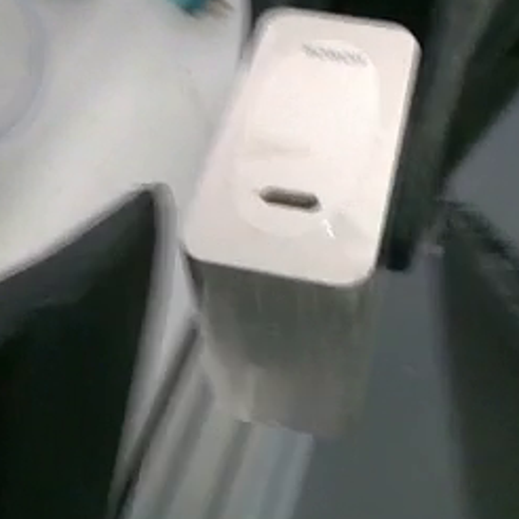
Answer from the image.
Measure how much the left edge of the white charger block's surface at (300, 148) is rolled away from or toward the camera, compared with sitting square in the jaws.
toward by 1°
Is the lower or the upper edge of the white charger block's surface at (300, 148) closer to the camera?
lower
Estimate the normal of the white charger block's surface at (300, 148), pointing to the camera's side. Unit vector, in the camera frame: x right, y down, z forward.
x=-0.06, y=-0.51, z=-0.86
